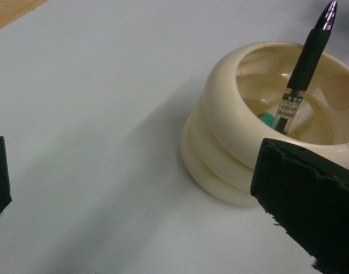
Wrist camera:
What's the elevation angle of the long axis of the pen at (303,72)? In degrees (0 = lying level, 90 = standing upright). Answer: 50 degrees
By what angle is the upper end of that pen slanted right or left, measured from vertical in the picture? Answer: 25 degrees right
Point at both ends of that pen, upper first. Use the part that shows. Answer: (336,0) and (277,131)
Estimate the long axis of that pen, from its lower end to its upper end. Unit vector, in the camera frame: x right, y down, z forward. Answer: x=0.24, y=-0.91, z=-0.34
